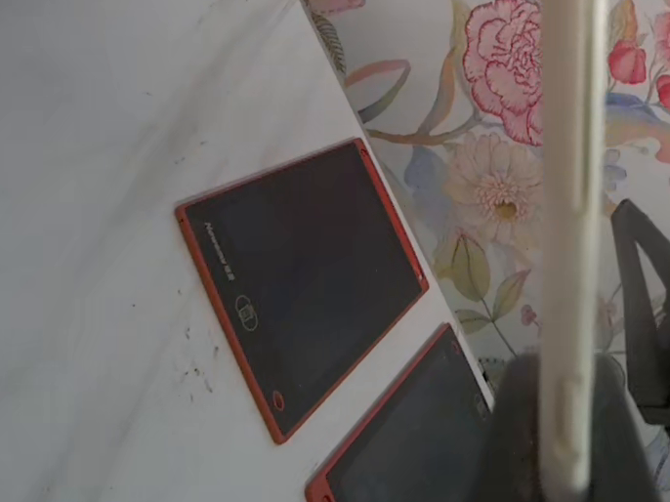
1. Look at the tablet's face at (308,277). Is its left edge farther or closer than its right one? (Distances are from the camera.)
Closer
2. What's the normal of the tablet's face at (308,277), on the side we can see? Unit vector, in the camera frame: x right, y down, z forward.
[0.75, -0.35, -0.56]
